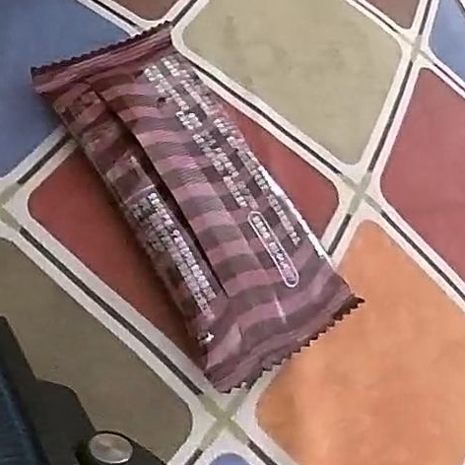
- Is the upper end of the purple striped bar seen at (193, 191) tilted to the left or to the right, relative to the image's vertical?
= Left.
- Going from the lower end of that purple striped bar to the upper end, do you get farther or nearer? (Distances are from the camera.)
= Farther.
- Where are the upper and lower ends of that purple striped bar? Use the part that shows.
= (82, 30) and (286, 360)
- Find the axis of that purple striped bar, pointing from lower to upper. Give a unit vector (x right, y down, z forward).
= (-0.53, -0.82, 0.21)
